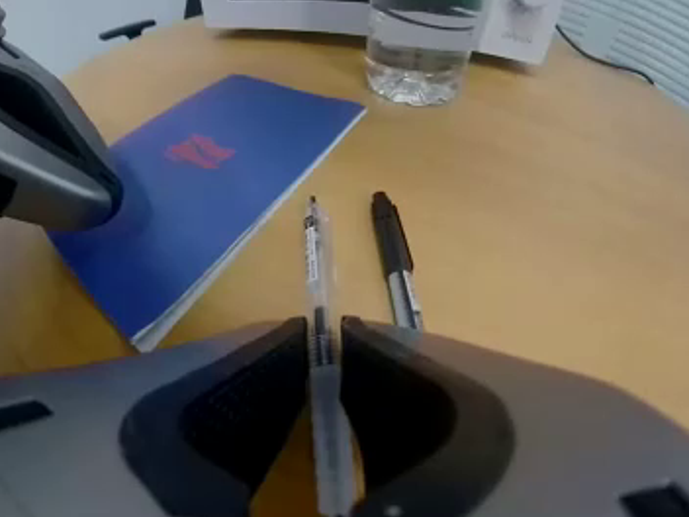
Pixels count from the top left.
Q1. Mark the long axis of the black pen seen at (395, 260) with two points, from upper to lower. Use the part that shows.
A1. (379, 191) and (410, 331)

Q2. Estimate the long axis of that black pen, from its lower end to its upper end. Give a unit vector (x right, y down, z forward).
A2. (-0.10, -0.88, 0.47)

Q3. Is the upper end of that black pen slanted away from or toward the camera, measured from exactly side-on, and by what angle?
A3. away by 28 degrees

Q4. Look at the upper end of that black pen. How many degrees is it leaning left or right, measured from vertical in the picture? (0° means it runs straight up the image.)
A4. left by 13 degrees

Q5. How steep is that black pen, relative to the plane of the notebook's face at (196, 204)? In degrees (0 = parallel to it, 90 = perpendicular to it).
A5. 3 degrees

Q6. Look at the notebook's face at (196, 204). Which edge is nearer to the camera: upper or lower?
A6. lower

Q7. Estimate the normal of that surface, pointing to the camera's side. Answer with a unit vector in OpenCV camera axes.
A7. (0.03, -0.52, -0.86)

